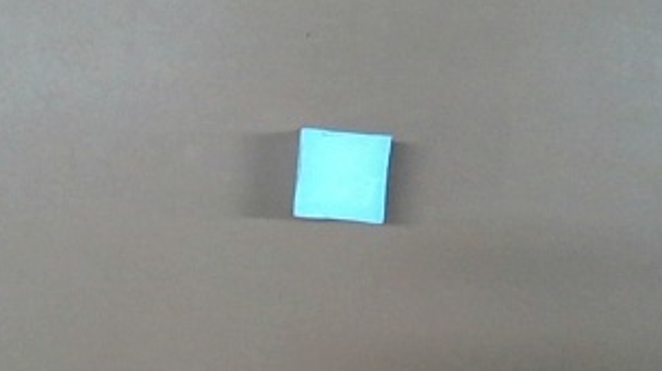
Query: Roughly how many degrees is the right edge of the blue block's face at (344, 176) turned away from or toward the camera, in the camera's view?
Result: away from the camera by 5 degrees
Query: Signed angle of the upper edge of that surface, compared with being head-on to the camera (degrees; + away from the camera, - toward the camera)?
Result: -2
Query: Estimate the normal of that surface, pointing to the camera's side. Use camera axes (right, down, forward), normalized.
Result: [0.08, 0.04, -1.00]
